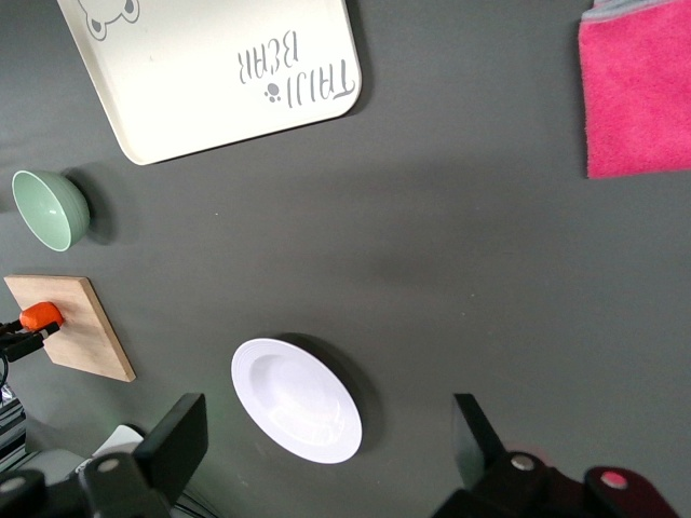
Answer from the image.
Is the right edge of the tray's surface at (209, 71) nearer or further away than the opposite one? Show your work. Normal (right, down, forward): x=-0.47, y=0.40, z=-0.79
Result: nearer
